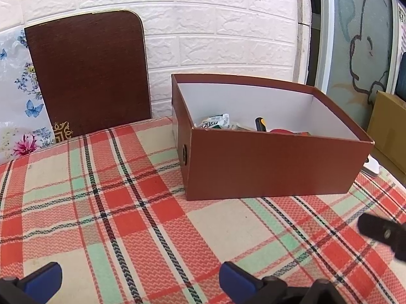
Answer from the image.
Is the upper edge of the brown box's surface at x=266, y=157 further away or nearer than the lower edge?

Nearer

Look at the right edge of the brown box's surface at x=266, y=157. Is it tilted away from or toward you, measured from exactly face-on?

Away from me

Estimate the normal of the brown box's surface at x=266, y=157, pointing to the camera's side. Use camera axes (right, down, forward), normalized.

[0.17, 0.63, -0.76]

